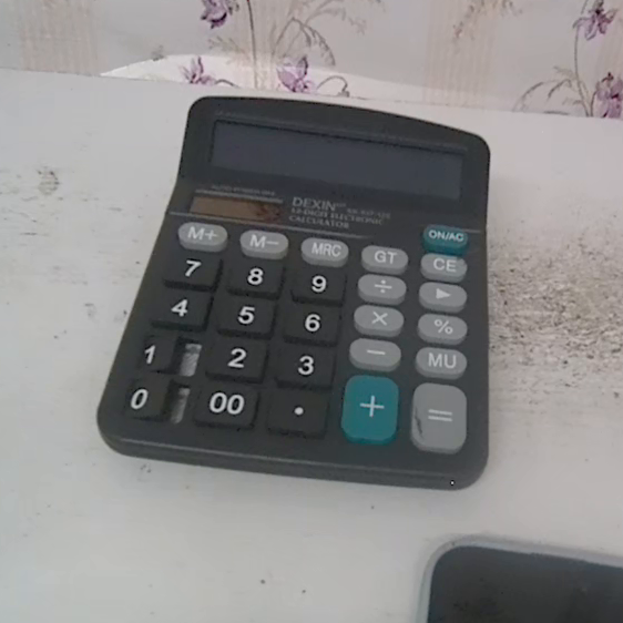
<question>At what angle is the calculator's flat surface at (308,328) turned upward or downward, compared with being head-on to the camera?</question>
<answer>41 degrees up</answer>
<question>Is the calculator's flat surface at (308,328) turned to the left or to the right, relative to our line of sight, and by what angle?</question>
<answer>2 degrees left</answer>
